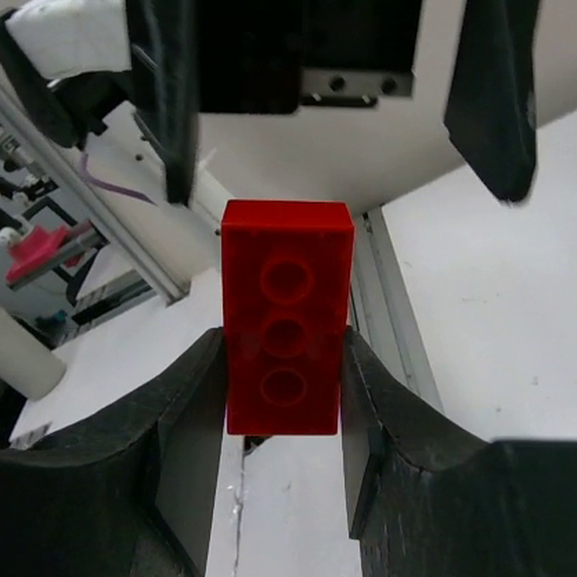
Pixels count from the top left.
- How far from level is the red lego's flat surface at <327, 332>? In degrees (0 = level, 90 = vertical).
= 80 degrees
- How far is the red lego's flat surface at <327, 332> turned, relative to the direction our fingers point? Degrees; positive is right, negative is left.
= 4
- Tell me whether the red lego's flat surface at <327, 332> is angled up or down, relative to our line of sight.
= down
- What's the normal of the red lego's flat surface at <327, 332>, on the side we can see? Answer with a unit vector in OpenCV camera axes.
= x=0.02, y=0.42, z=-0.91
